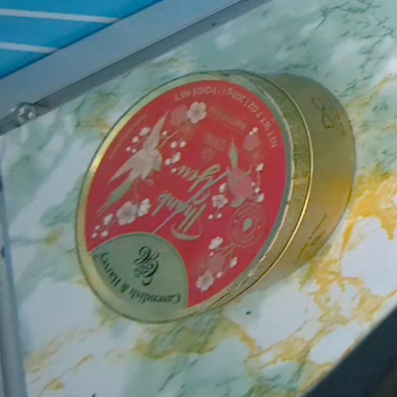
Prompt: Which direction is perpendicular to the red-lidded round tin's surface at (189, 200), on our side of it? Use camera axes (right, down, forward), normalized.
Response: [-0.69, 0.05, -0.72]

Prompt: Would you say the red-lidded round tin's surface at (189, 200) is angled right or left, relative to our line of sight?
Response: left

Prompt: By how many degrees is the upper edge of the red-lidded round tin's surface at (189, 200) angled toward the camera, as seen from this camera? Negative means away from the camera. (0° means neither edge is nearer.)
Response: 4

